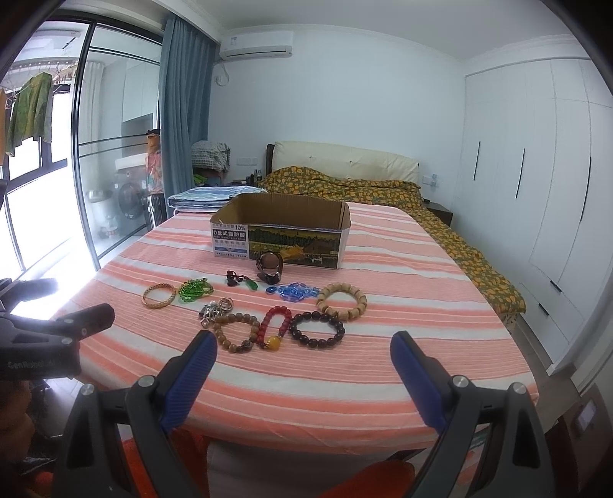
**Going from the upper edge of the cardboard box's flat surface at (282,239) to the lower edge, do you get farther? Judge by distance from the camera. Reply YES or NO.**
YES

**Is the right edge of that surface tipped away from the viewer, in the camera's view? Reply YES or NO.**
NO

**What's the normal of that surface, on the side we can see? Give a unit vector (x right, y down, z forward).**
(-0.10, 0.44, -0.89)

